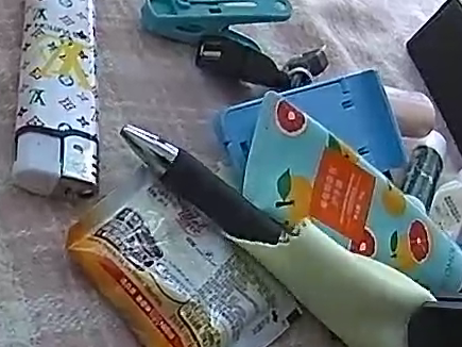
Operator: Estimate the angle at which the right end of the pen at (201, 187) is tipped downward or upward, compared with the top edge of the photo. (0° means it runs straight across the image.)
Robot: 37 deg downward
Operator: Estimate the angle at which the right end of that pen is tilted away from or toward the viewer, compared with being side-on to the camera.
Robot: 5 deg away from the viewer
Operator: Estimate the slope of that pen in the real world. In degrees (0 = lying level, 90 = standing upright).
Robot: 5 deg
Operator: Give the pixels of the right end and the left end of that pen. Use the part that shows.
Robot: (278, 248) and (121, 130)
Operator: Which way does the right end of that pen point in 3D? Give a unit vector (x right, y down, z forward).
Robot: (0.81, 0.58, 0.10)
